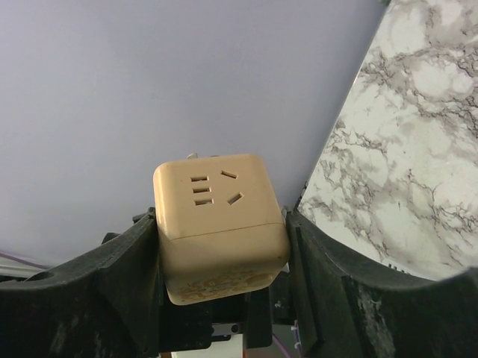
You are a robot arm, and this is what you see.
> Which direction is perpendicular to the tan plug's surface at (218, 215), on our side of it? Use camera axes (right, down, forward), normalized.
x=0.07, y=-0.56, z=-0.82
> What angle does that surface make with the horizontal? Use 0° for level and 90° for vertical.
73 degrees
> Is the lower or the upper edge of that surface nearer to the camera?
the lower edge
